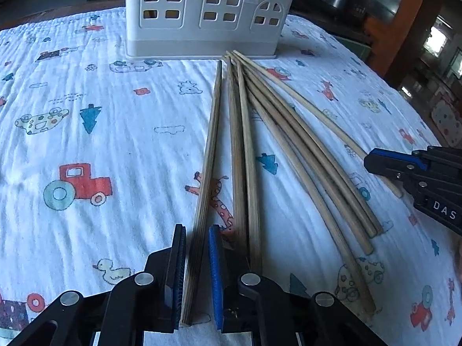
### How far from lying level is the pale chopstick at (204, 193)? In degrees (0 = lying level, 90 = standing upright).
2 degrees.

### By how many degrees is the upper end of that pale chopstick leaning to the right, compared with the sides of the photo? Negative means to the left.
8

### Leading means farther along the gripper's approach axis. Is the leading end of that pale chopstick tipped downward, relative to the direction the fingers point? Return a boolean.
False

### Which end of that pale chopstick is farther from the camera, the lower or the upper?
Upper.

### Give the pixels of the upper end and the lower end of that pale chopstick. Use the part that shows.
(221, 61) and (185, 324)

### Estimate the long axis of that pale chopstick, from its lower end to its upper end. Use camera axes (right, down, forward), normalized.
[0.05, -0.81, 0.58]

